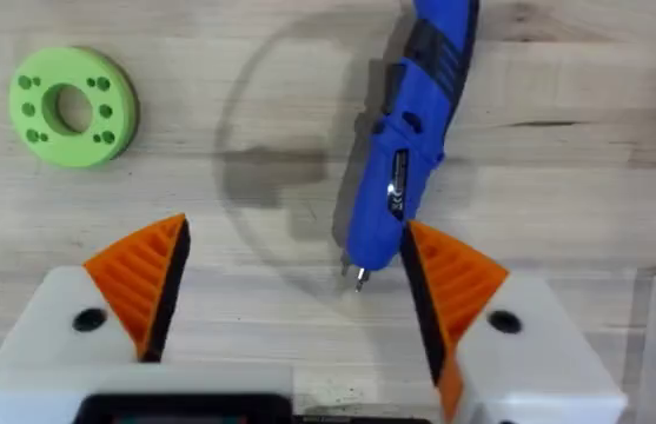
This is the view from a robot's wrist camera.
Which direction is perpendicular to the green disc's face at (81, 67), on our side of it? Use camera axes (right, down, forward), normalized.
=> [0.05, 0.30, -0.95]
